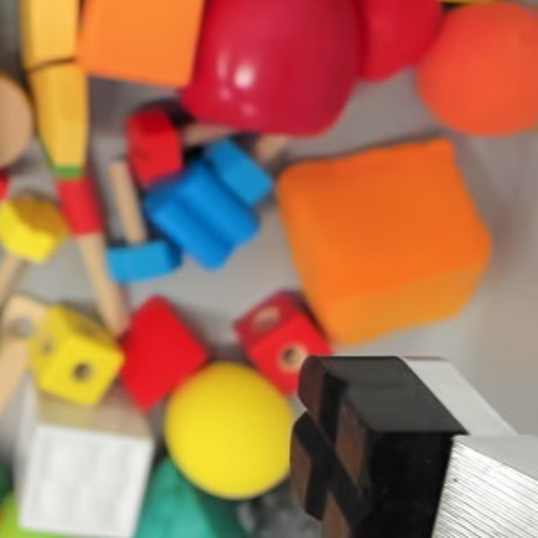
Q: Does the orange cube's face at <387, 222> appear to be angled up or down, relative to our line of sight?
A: up
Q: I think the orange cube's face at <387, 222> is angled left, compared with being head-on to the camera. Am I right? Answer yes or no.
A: no
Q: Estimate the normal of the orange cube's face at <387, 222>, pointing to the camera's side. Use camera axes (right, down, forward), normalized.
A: (0.35, -0.26, -0.90)
